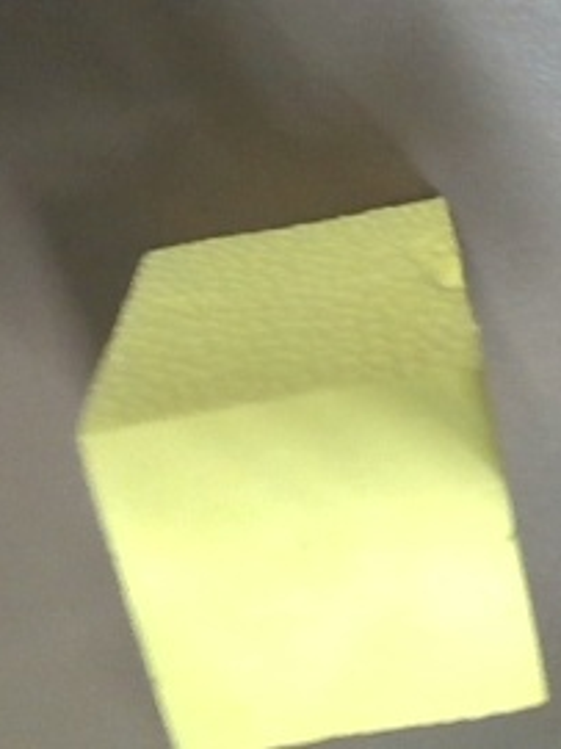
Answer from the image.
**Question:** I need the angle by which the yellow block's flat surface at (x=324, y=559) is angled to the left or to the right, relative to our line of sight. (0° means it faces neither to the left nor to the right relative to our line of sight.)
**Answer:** 0°

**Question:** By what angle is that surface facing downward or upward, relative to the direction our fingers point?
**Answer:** 6° down

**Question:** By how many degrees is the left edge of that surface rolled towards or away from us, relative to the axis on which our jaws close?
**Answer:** 1° towards

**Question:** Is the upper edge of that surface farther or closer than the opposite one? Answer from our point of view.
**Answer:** closer

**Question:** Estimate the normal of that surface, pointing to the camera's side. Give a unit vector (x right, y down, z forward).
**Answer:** [-0.04, 0.46, -0.89]

